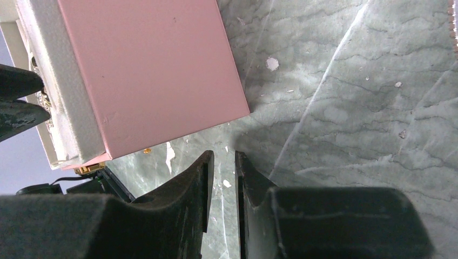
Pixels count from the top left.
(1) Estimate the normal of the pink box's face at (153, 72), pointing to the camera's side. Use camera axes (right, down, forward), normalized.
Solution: x=0.64, y=-0.14, z=-0.75
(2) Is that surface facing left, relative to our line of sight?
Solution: No.
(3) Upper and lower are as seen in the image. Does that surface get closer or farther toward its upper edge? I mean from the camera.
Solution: Farther.
